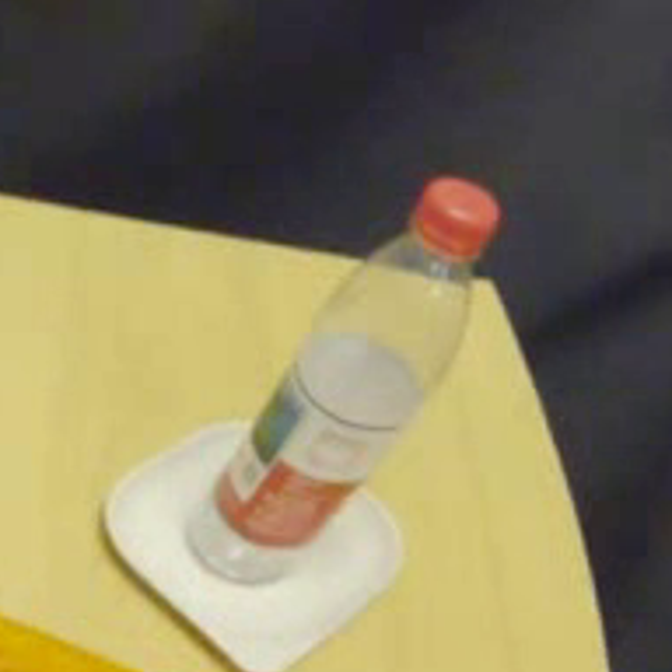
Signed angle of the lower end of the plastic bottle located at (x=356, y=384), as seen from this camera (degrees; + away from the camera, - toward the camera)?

32

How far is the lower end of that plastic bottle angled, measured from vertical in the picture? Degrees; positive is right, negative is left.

-33

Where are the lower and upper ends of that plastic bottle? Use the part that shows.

(x=218, y=574) and (x=469, y=183)

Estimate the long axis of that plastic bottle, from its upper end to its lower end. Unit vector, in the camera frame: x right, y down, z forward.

x=-0.41, y=0.77, z=0.49

